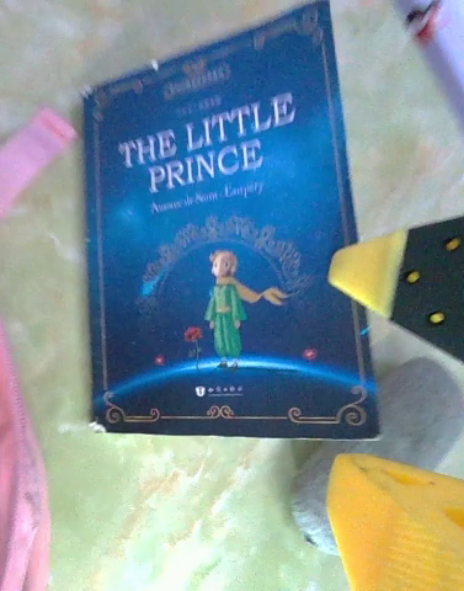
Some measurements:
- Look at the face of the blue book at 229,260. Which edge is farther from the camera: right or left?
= Left
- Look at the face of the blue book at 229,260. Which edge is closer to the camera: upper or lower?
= Lower
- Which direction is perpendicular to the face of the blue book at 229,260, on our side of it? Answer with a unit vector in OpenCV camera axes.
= (-0.32, -0.10, -0.94)
